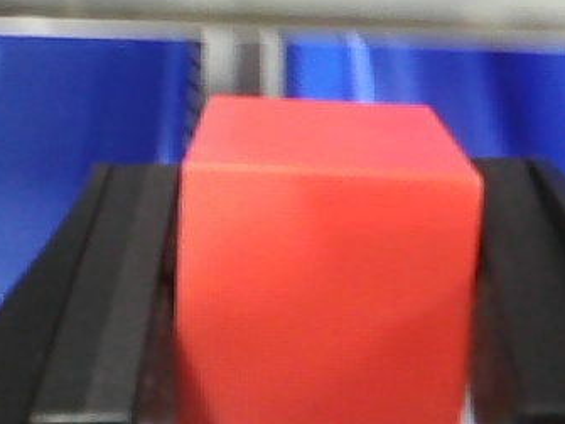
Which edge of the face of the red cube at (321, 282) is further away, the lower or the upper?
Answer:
The lower edge.
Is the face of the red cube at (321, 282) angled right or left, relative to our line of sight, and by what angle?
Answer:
Right by 4°.
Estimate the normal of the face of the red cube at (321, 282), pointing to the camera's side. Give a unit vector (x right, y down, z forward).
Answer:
(0.02, 0.49, -0.87)
